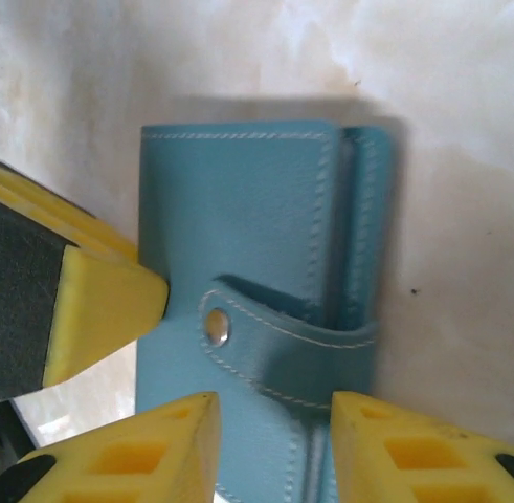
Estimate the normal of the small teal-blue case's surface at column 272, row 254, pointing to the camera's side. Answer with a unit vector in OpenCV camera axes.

(-0.66, 0.08, -0.75)

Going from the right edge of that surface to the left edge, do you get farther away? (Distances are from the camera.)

yes

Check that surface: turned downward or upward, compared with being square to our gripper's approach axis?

up

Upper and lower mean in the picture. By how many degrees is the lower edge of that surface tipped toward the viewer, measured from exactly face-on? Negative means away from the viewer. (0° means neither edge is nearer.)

-6

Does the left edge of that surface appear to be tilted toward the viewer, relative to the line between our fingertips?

no

